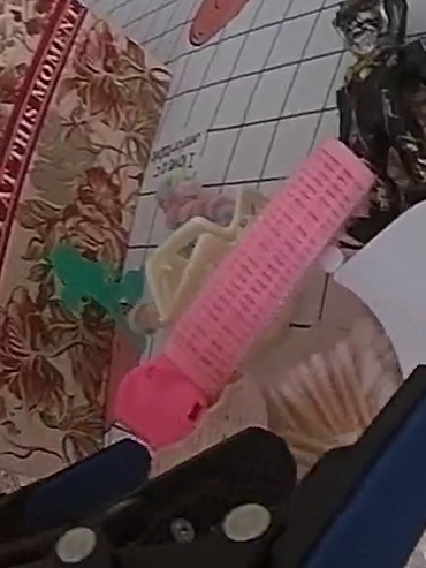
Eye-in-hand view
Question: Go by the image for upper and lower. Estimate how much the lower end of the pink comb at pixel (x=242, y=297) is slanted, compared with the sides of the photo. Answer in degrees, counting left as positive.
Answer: 36

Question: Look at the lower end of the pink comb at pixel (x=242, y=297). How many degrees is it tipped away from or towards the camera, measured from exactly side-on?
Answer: Towards the camera by 2°

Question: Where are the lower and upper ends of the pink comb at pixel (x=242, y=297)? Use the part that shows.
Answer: (x=144, y=445) and (x=355, y=156)

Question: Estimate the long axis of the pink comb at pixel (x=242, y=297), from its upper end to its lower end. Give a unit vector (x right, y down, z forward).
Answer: (-0.65, 0.76, -0.02)

